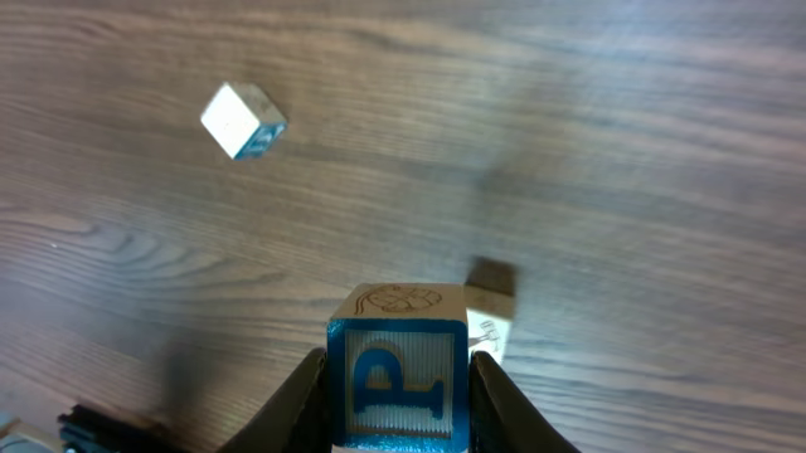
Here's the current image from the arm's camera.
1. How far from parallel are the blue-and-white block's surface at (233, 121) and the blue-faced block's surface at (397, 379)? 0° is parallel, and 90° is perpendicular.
20 deg
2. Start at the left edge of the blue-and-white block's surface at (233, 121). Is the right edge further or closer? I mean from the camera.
Closer
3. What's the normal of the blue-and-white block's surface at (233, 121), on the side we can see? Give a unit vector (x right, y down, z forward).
x=-0.28, y=0.24, z=-0.93
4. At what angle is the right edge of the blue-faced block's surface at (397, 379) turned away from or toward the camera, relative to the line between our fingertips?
4 deg toward the camera
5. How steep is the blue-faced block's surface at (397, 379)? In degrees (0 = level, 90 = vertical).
23 deg
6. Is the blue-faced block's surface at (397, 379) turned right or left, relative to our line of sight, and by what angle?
5 deg left
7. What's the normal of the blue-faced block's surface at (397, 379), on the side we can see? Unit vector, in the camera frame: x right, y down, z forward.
x=-0.07, y=-0.03, z=-1.00
